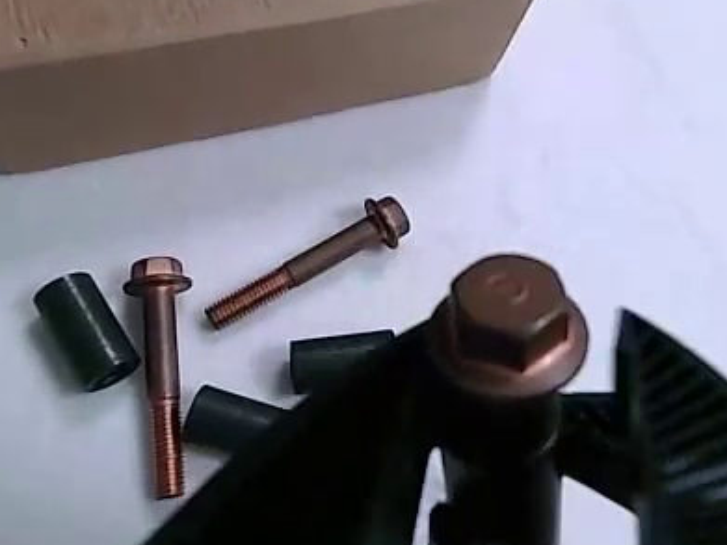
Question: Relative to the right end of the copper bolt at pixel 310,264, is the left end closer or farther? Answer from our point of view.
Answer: Closer

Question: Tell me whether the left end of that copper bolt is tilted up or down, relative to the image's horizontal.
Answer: Down

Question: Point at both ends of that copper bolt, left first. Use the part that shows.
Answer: 209,321 and 404,211

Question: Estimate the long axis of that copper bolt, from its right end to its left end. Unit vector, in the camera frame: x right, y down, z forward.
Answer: x=-0.84, y=0.49, z=-0.24

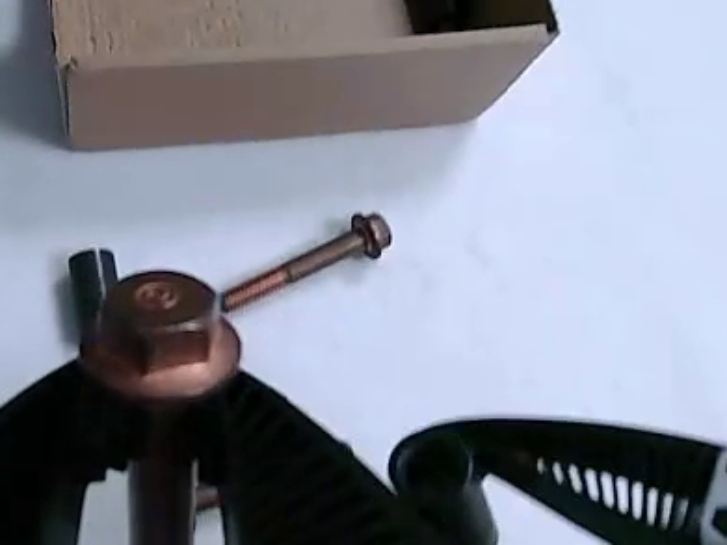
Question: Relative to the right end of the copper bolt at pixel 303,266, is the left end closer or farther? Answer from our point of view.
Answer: Closer

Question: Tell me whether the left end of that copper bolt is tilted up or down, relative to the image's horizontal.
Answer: Down

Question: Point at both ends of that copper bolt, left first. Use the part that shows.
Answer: 220,305 and 388,225

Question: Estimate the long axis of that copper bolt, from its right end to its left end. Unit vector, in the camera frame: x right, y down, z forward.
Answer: x=-0.83, y=0.41, z=-0.38

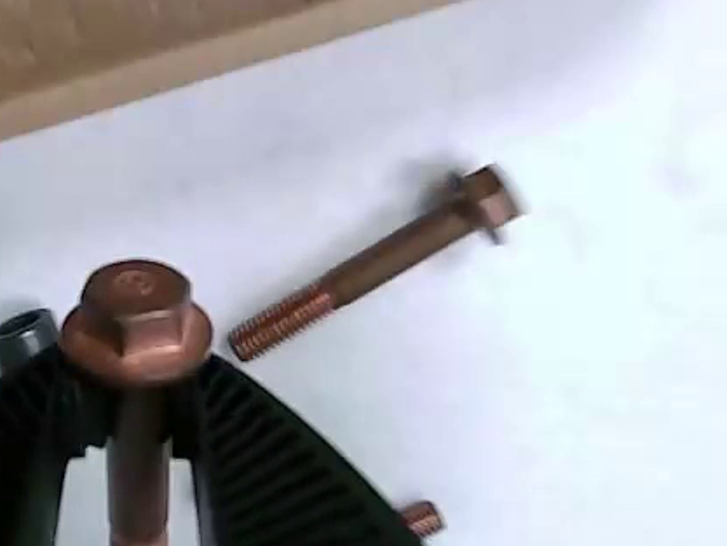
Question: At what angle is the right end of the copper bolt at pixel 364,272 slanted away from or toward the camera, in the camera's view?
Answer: Away from the camera by 2°

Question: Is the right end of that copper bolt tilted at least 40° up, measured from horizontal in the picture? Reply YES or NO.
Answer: NO

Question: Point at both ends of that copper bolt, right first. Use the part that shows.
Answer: 508,188 and 232,349

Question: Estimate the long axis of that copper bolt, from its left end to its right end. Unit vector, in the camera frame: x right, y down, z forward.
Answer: x=0.86, y=-0.52, z=0.03

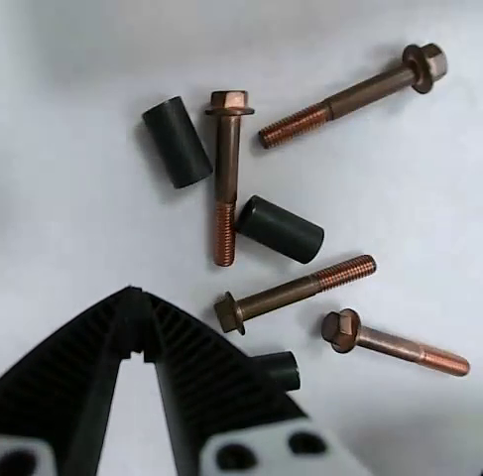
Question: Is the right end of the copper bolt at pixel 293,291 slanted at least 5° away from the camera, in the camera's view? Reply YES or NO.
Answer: YES

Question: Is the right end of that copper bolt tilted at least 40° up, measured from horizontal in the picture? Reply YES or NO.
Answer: NO

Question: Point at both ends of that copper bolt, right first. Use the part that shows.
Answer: 375,261 and 218,319

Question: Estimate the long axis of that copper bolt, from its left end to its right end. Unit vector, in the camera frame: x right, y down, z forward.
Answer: x=0.92, y=-0.34, z=0.20

